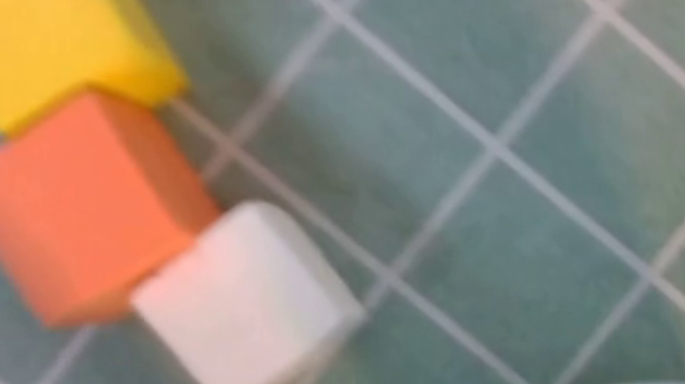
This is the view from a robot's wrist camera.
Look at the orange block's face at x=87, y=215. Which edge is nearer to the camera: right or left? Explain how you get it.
Normal (right, down, forward): x=-0.19, y=-0.03, z=-0.98
Result: The right edge.
